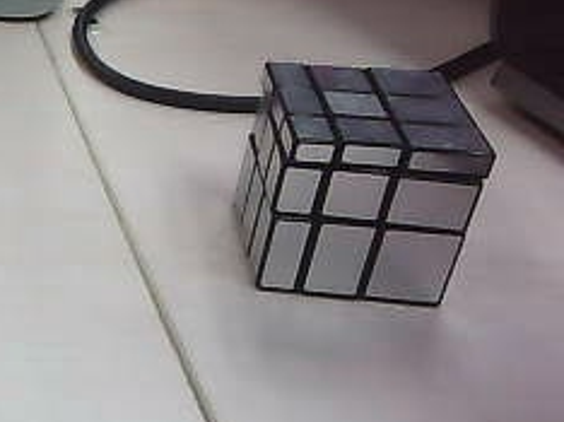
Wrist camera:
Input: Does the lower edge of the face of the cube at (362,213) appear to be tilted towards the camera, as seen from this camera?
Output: No.
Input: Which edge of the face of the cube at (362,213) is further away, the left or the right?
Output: The right edge.
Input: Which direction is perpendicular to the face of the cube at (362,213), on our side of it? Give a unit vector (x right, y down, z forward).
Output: x=0.15, y=0.52, z=-0.84
